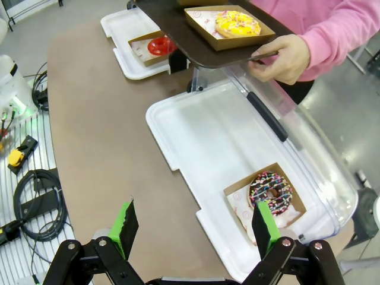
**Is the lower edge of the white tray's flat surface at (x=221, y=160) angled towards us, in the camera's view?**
yes

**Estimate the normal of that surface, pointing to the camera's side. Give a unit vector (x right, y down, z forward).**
(0.05, -0.49, -0.87)

